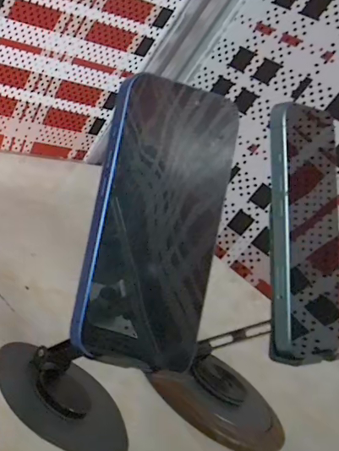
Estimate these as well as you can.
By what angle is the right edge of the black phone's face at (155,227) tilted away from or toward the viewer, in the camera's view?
44 degrees away

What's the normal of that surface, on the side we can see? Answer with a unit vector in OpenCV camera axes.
x=0.71, y=0.00, z=-0.71

